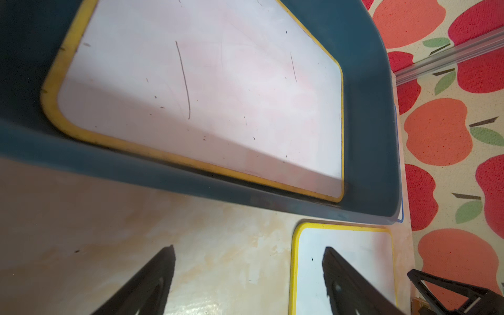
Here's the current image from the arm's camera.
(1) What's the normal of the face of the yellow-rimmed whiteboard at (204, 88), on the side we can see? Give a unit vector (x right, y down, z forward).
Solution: (0.60, -0.12, -0.79)
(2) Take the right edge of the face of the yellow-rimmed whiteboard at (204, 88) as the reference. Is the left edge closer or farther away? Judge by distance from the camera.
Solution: Closer
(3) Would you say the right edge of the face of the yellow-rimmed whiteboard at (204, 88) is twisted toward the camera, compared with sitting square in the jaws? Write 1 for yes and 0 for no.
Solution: 0
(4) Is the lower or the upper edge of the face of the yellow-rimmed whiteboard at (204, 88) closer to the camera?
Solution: The lower edge
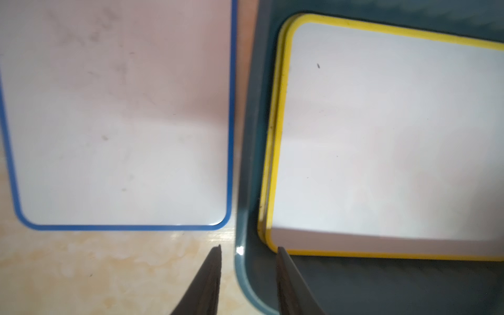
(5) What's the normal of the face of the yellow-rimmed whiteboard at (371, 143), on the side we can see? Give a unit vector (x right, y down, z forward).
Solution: (0.08, 0.20, -0.98)
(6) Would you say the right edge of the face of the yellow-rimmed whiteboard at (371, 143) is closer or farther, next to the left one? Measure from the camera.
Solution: Farther
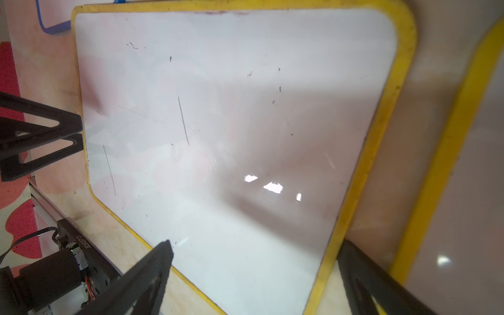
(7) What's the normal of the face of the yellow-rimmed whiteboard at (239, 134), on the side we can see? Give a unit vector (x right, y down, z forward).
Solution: (-0.46, 0.19, -0.86)
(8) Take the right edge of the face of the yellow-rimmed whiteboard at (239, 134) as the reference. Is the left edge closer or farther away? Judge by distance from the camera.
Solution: Farther away
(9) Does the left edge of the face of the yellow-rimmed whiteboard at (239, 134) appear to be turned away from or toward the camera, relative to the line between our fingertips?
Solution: Away from the camera
